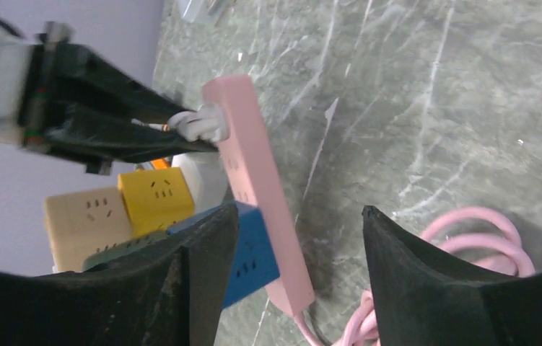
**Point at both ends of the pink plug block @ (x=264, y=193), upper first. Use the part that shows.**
(x=224, y=76) and (x=305, y=311)

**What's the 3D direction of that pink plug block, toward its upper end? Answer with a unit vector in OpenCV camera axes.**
(-0.31, -0.93, -0.18)

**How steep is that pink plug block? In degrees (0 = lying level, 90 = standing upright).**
21°.

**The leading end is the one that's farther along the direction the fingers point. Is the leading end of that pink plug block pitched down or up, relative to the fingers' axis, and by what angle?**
53° up.

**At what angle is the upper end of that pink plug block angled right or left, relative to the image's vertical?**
19° left.

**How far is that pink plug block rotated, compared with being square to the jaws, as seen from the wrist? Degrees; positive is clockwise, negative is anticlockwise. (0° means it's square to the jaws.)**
-20

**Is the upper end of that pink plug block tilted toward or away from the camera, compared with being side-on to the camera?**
Toward.

